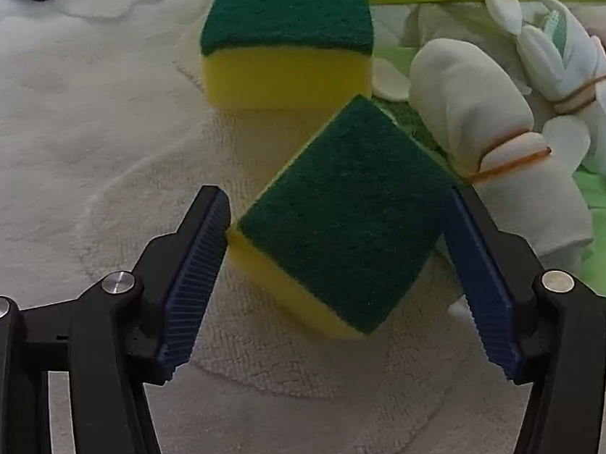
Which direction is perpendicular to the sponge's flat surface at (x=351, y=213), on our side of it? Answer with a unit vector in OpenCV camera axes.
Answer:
(0.09, -0.20, -0.98)
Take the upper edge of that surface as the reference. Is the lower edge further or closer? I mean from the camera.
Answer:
Closer
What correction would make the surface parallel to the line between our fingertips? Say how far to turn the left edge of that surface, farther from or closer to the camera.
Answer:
Turn it 8° farther from the camera
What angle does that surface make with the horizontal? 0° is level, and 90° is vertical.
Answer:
6°
